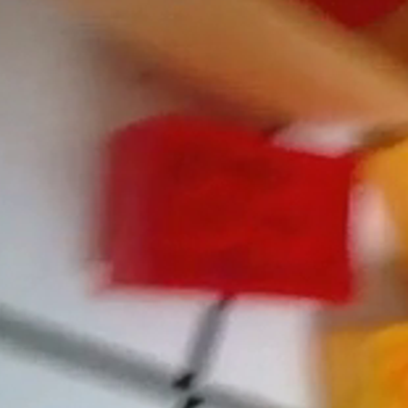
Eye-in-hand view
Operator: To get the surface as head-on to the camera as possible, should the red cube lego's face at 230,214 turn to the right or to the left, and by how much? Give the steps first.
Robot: Normal (right, down, forward): x=0.47, y=-0.03, z=-0.88
Result: turn it 29 degrees to the left
